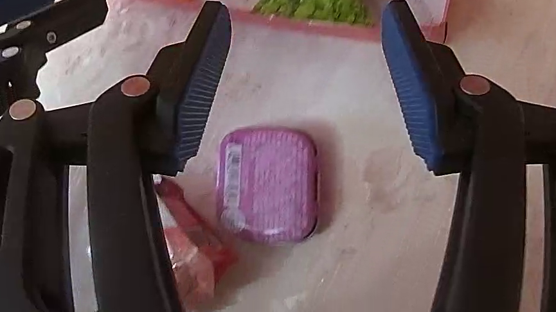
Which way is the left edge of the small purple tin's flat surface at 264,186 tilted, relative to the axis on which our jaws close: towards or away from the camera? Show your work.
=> Normal (right, down, forward): (-0.30, -0.07, -0.95)
Line between the fingertips: (1.00, 0.02, -0.07)
Result: away from the camera
